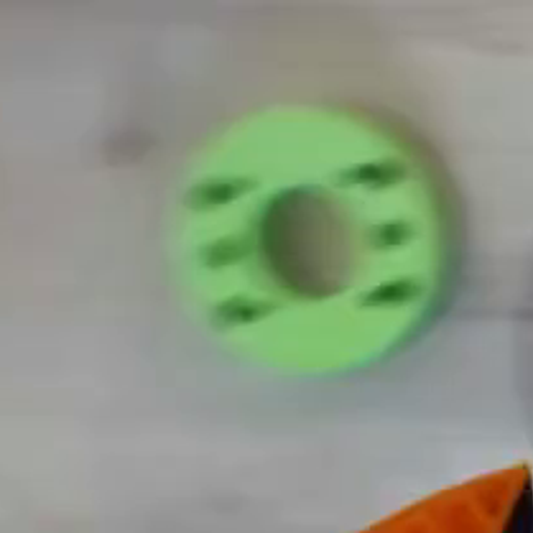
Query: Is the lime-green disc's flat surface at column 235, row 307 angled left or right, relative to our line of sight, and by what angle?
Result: left by 26°
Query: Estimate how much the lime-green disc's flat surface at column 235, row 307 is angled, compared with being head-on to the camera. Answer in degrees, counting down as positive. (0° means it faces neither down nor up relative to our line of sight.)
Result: 9
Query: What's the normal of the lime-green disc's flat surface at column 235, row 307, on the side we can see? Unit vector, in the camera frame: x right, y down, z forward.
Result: (-0.42, 0.10, -0.90)
